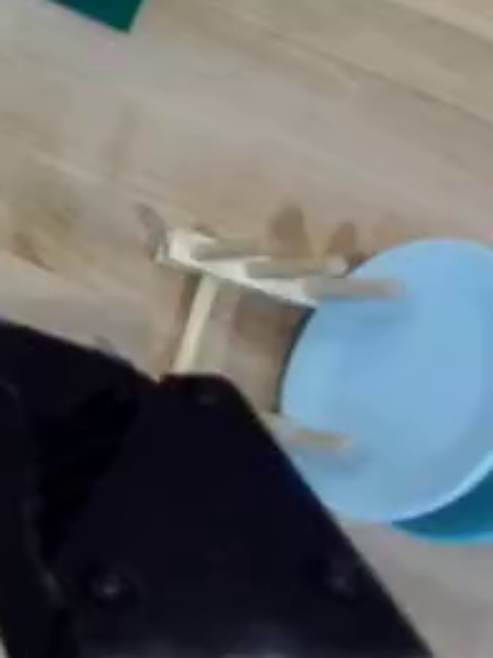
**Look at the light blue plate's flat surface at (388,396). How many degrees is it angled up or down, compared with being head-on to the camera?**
18 degrees up

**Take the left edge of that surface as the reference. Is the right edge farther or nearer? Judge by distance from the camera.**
nearer

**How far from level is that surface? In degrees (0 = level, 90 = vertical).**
68 degrees

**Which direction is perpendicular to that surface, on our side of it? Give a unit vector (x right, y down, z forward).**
x=-0.61, y=-0.31, z=-0.73

